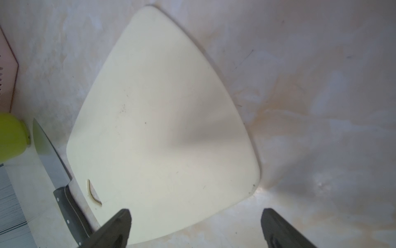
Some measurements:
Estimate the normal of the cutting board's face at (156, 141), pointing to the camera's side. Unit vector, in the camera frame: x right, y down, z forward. [-0.41, 0.19, -0.89]
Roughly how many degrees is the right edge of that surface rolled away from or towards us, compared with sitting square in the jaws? towards us by 25 degrees
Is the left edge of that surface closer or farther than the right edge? farther
